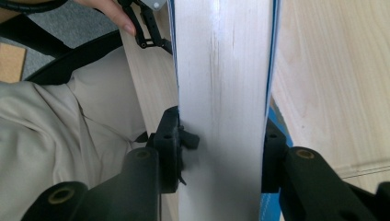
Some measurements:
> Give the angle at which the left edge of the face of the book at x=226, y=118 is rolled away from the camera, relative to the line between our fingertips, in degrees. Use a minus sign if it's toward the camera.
13
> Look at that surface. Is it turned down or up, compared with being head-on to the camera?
down
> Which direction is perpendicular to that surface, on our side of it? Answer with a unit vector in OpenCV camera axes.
[-0.21, 0.18, -0.96]
